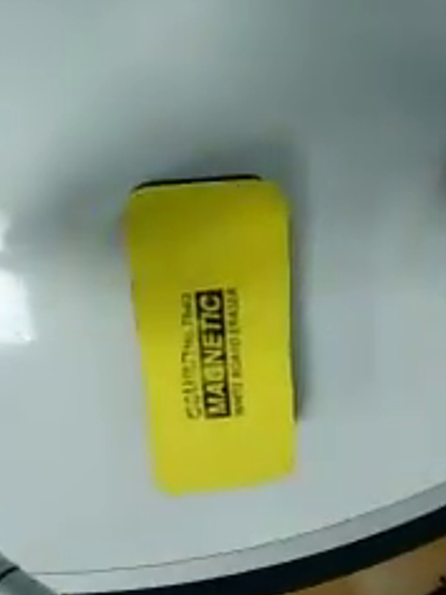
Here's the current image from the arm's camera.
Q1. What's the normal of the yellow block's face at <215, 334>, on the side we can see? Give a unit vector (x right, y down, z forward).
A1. (0.11, 0.27, -0.96)

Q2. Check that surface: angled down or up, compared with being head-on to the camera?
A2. down

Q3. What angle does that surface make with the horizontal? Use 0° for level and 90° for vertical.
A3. 2°

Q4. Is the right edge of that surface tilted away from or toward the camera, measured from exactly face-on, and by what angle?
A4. away from the camera by 6°

